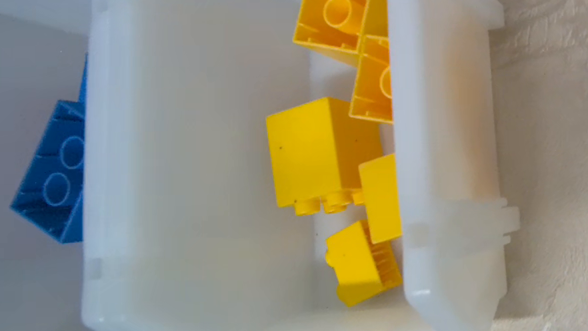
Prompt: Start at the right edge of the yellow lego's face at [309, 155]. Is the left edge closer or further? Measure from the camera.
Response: Further

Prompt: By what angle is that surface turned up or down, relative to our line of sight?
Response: 4° up

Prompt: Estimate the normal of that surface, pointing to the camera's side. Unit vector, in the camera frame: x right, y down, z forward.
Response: x=-0.67, y=-0.04, z=-0.74

